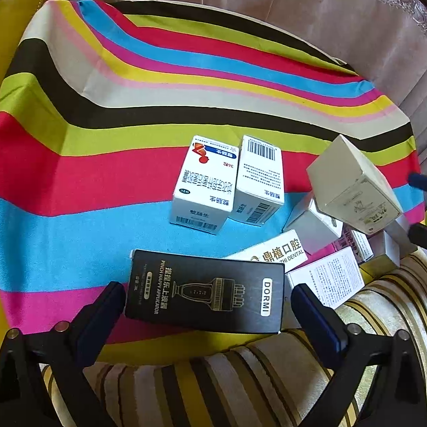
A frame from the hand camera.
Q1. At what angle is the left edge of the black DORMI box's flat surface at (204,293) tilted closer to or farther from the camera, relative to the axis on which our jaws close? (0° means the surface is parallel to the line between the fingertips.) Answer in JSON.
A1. {"direction": "farther", "degrees": 2}

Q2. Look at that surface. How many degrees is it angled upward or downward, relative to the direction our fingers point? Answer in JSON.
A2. {"direction": "up", "degrees": 36}

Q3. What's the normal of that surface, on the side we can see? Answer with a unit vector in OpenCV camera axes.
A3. [0.01, -0.40, -0.92]

